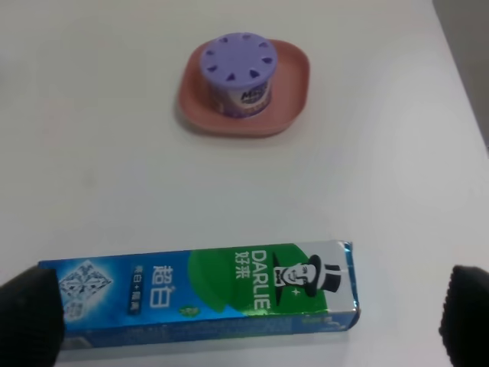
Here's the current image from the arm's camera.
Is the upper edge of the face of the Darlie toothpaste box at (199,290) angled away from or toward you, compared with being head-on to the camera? away
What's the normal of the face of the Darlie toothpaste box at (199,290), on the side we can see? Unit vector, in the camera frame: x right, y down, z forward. [-0.04, -0.57, -0.82]
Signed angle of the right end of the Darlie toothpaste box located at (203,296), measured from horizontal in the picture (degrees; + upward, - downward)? 4
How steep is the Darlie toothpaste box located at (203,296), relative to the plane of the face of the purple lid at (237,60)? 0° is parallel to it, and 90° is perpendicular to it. 1°
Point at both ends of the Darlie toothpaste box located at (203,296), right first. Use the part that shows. (356,285) and (37,308)
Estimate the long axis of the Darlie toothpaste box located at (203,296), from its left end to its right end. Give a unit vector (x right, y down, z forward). [1.00, -0.07, 0.00]
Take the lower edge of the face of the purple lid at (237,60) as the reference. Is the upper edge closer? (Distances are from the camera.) nope
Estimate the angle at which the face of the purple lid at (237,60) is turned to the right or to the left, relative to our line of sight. left by 3°
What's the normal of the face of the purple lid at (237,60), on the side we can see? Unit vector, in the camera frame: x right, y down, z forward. [-0.03, -0.53, -0.85]
